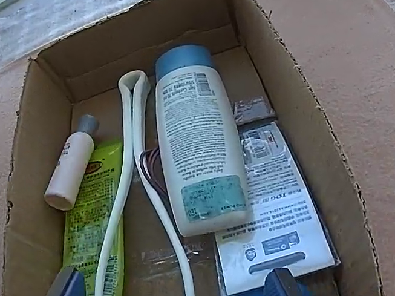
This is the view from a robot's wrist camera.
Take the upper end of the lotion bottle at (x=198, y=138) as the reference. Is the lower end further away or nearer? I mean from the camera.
nearer

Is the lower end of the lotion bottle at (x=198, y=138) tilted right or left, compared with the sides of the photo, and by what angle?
10° right

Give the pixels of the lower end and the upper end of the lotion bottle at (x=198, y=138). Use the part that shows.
(x=213, y=232) and (x=181, y=45)

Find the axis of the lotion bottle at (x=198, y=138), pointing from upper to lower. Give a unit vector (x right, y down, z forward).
[0.13, 0.78, -0.61]

